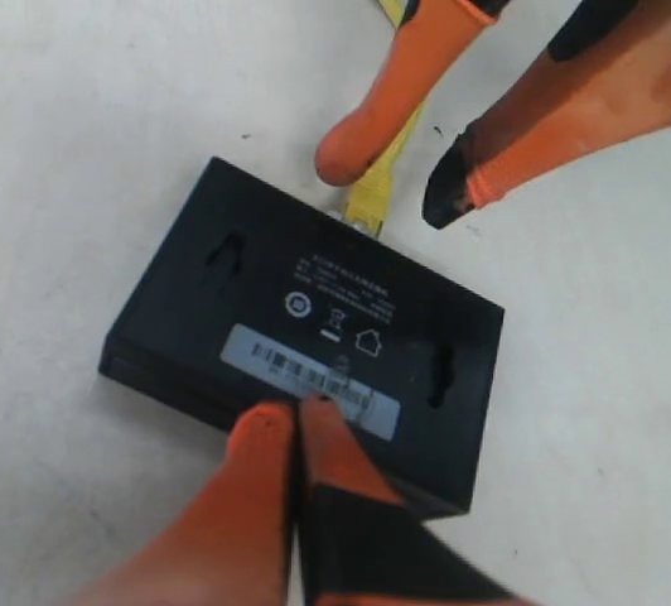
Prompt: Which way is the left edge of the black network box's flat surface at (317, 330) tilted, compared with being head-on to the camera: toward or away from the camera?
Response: toward

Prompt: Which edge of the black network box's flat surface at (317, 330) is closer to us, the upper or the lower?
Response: lower

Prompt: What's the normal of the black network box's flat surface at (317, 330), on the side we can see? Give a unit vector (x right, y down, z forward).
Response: (0.38, -0.40, -0.84)

